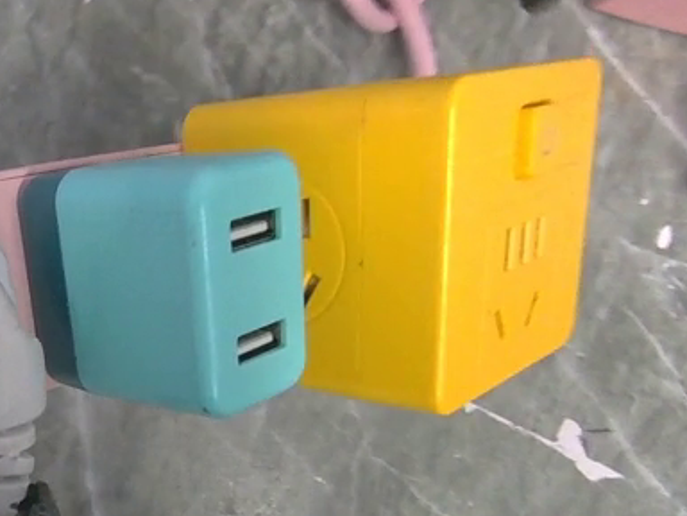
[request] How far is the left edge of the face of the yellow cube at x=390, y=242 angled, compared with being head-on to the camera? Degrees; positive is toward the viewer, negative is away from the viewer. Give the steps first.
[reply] Normal (right, down, forward): x=-0.46, y=0.16, z=-0.87
Result: -25
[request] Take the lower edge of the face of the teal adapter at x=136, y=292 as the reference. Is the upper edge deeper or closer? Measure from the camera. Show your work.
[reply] Normal (right, down, forward): x=-0.42, y=0.15, z=-0.89
Result: closer
